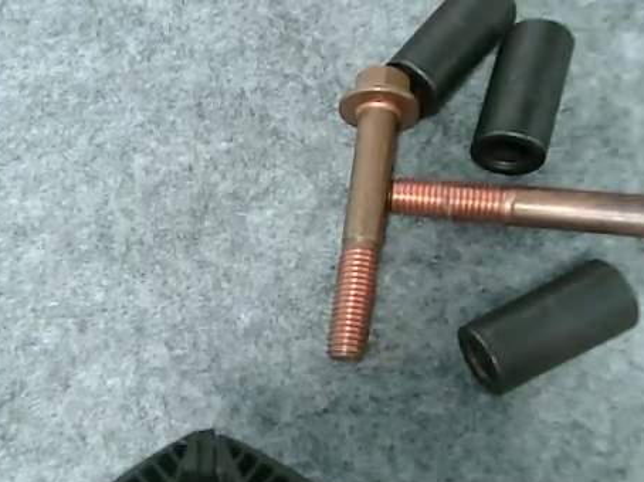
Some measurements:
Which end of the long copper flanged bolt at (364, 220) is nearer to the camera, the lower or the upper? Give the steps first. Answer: Ends: upper (385, 66); lower (345, 360)
Axis, lower to upper (right, down, forward): [0.13, -0.94, 0.31]
Result: lower
